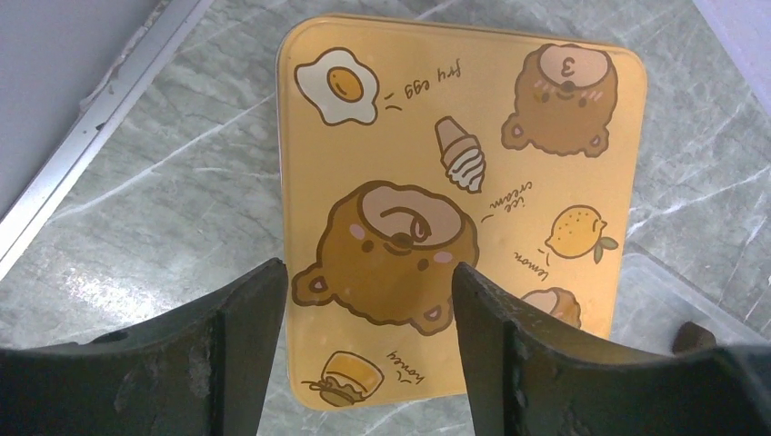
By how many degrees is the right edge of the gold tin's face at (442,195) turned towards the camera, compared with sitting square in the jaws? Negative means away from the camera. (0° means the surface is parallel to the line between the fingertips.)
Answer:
-14
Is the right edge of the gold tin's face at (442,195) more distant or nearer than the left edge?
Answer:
More distant.
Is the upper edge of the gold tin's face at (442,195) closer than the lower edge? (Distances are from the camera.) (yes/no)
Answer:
Yes.
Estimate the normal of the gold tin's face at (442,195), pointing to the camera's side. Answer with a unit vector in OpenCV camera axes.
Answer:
(0.25, 0.21, -0.94)
